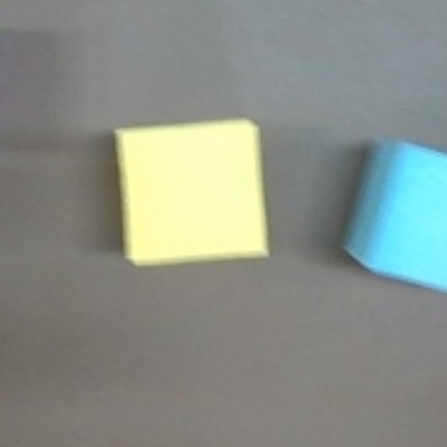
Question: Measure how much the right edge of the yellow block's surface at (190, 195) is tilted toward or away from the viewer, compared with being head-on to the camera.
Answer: Away by 2 deg

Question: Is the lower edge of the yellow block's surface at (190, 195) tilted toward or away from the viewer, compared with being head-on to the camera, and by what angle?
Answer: Away by 5 deg

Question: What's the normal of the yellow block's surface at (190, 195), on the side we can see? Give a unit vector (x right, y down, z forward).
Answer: (0.06, 0.11, -0.99)

